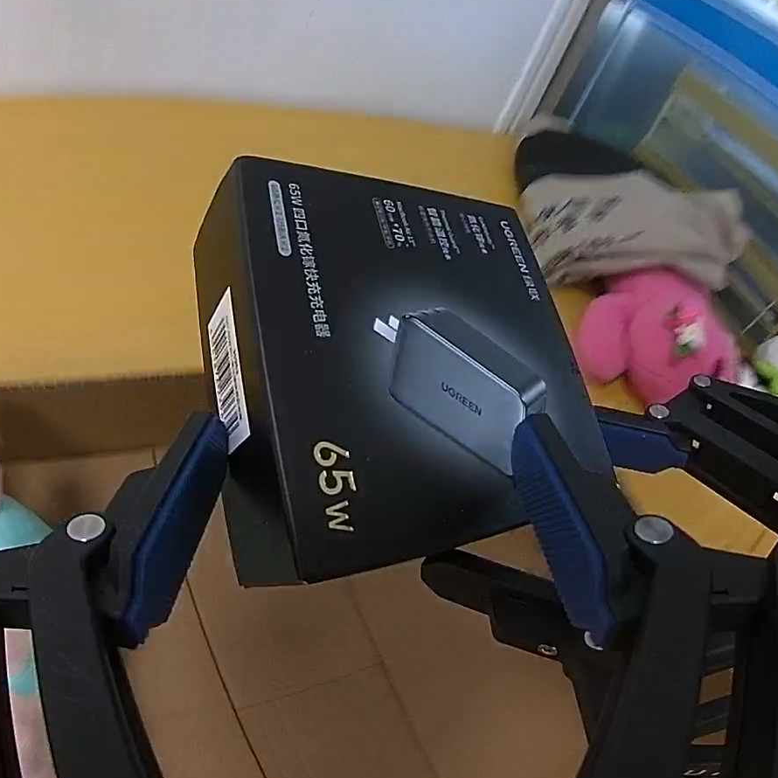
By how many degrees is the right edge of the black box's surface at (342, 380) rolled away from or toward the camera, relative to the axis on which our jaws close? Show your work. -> Normal (right, down, forward): [0.52, -0.29, -0.80]
Line between the fingertips: [1.00, 0.00, 0.05]
Result: 29 degrees away from the camera.
